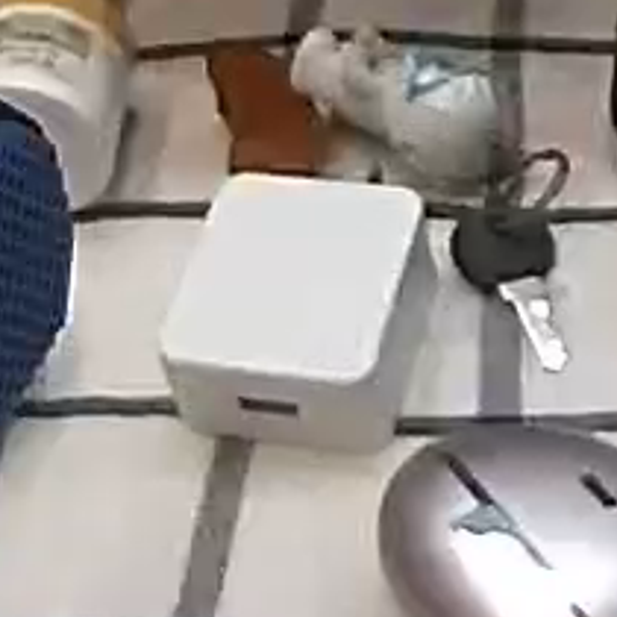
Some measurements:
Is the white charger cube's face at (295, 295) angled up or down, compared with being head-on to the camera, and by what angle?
up by 43°
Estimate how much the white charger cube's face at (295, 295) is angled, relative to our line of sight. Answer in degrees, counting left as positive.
14
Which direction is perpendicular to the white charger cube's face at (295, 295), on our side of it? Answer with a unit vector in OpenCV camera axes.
[-0.18, -0.67, -0.73]
